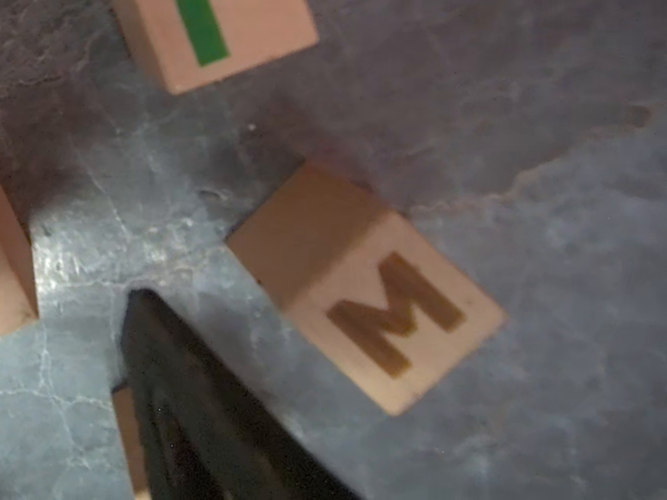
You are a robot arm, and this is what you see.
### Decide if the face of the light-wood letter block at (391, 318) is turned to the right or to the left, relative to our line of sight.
Right

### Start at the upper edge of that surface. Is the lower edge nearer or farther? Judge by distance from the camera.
Farther

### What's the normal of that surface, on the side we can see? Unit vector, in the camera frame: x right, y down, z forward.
(0.46, 0.39, -0.80)

